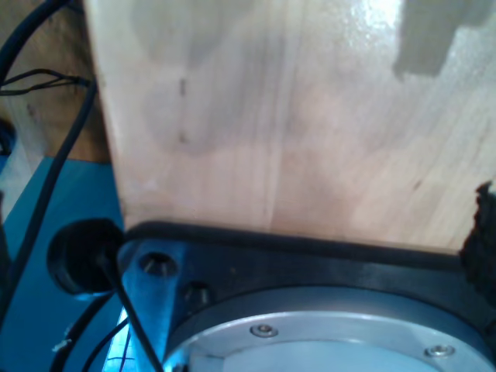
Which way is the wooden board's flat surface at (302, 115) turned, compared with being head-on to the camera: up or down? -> Down.
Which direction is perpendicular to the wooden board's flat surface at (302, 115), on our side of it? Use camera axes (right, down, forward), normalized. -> [-0.08, 0.68, -0.73]
